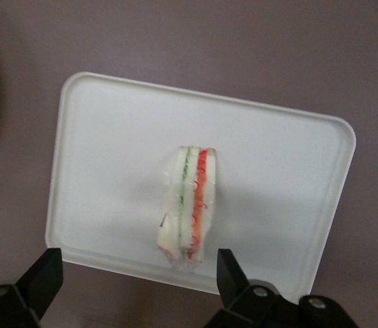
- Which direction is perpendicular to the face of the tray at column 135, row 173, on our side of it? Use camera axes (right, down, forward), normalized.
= [0.02, 0.14, -0.99]
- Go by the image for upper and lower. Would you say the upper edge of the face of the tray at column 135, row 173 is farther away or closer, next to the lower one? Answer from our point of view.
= Closer.
